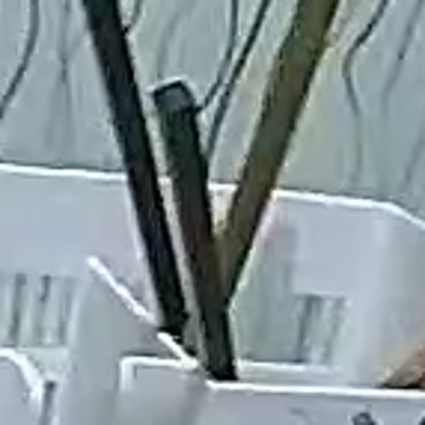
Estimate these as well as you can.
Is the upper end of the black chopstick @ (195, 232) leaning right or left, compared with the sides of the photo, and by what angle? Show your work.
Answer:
Ends: upper (168, 81); lower (220, 384)
Result: left by 10 degrees
